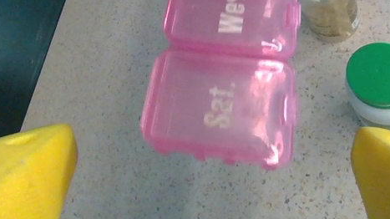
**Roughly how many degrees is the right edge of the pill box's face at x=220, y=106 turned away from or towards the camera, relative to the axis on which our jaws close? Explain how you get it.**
Normal (right, down, forward): x=-0.05, y=-0.22, z=-0.97
Line between the fingertips: x=1.00, y=0.01, z=-0.06
Result: 0 degrees.

